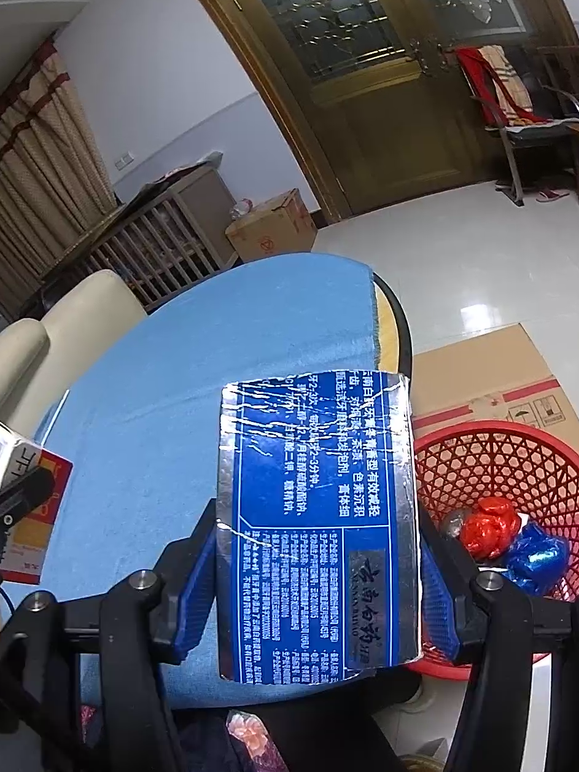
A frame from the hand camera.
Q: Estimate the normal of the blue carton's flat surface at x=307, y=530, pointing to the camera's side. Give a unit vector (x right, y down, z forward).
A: [-0.09, -0.39, -0.92]
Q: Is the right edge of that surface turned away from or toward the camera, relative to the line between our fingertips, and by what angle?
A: Toward the camera by 3°.
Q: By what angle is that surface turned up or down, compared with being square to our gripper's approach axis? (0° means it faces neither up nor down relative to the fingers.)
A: Up by 35°.
